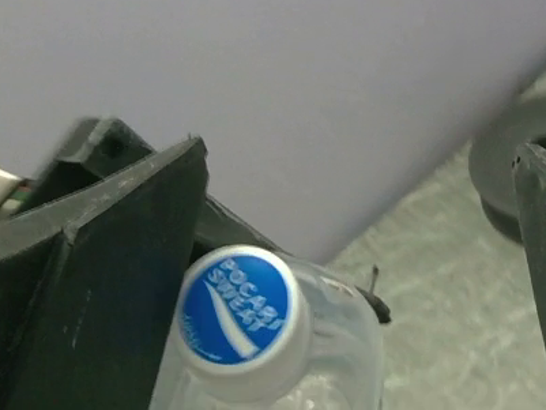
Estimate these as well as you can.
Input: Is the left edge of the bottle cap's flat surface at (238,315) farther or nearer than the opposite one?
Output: Farther
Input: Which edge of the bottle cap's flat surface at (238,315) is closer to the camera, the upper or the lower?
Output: Lower
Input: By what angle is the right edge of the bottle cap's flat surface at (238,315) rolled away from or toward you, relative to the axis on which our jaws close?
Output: 1° toward
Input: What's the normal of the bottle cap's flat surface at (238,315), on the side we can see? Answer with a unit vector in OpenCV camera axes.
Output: x=-0.17, y=-0.39, z=-0.91
